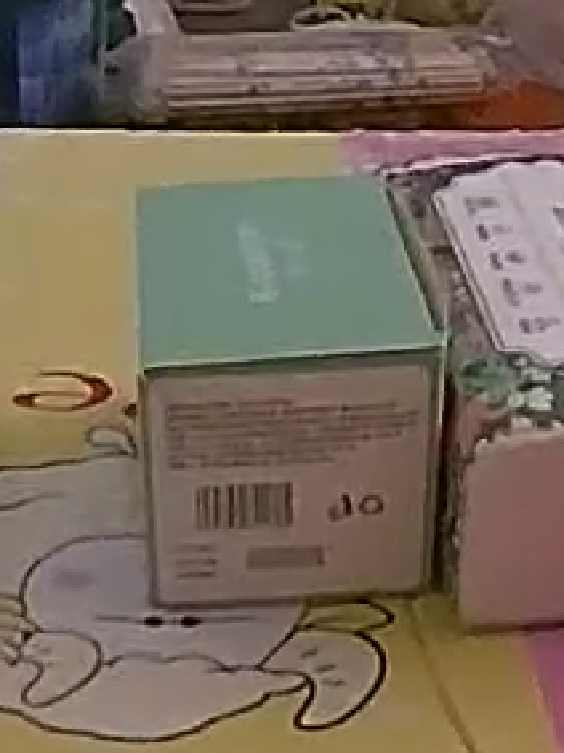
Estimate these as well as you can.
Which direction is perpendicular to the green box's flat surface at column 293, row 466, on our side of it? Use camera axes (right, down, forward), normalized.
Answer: (0.09, 0.49, -0.87)
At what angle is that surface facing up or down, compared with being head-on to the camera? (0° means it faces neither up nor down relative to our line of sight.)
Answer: Down by 32°
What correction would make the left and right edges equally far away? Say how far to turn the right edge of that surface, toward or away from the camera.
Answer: Turn it toward the camera by 7°
